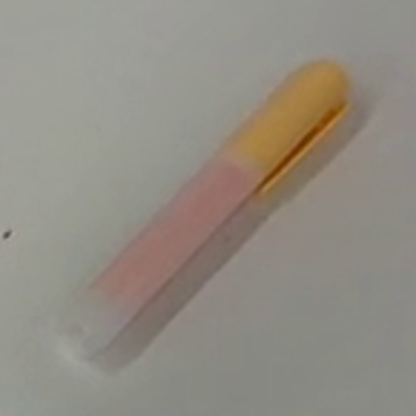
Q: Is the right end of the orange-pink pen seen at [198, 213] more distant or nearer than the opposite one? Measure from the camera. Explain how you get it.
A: Ends: right [343, 69]; left [66, 345]
Axis, left to right (right, down, forward): (0.65, -0.72, 0.25)
Result: more distant
